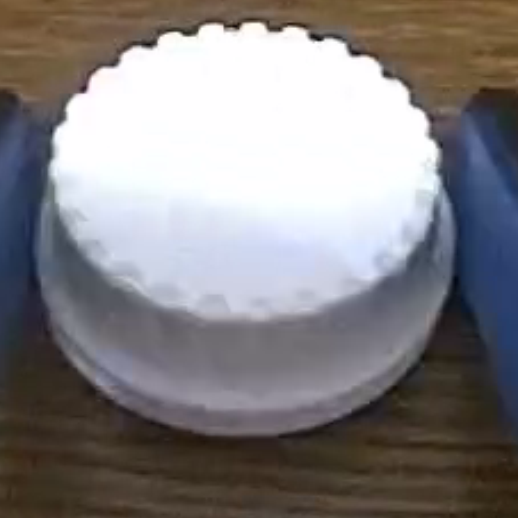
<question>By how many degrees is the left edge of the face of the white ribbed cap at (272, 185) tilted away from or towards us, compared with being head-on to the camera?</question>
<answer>1 degree away from us</answer>
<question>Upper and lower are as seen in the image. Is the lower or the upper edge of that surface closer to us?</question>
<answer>the lower edge</answer>
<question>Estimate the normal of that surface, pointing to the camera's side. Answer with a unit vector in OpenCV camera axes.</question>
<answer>[-0.02, -0.53, -0.85]</answer>
